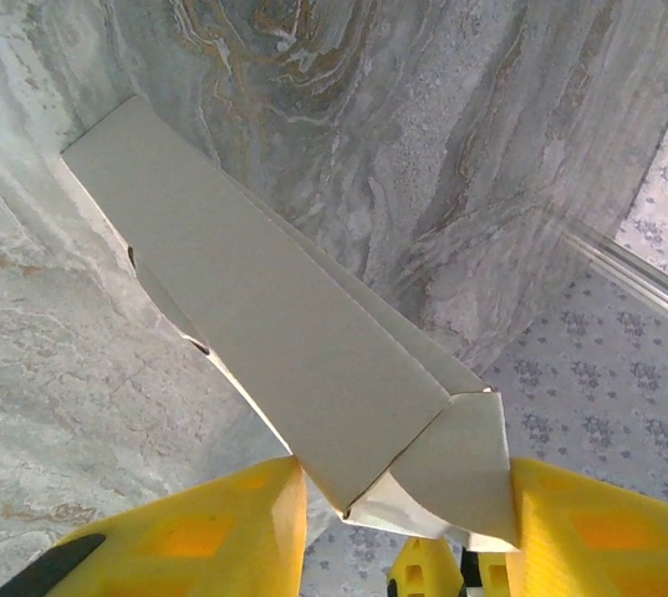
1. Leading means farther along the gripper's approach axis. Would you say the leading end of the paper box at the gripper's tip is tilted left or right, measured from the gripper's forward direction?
left
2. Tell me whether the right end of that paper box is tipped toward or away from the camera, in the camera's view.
toward the camera
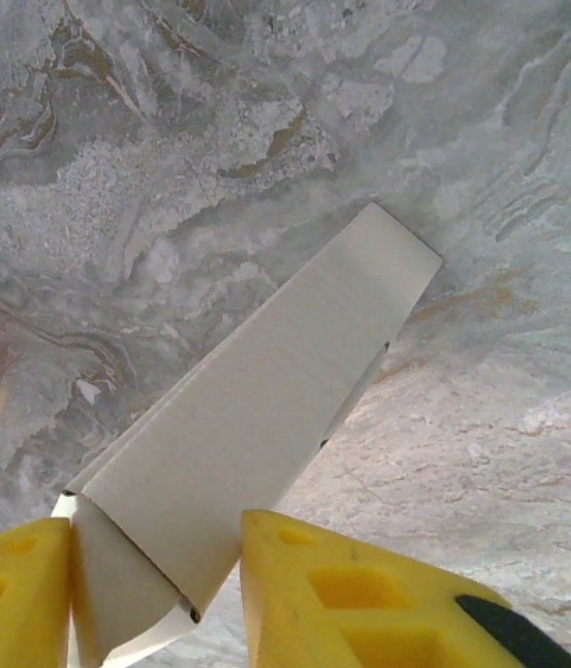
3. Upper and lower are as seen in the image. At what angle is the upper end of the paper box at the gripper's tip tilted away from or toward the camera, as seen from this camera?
away from the camera by 41°
